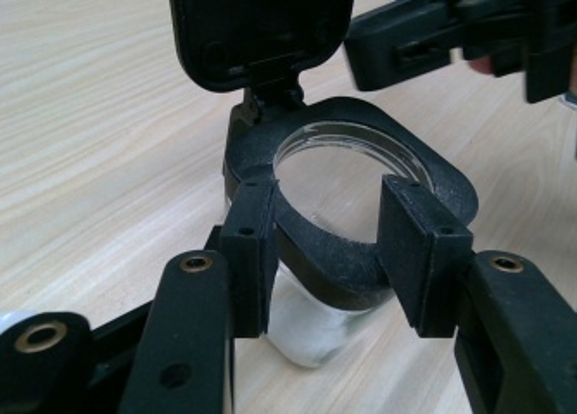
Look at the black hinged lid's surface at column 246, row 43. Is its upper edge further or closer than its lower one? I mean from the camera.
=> closer
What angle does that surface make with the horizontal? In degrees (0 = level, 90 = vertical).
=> 78°
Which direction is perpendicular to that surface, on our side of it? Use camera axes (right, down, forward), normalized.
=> x=0.22, y=0.64, z=-0.73
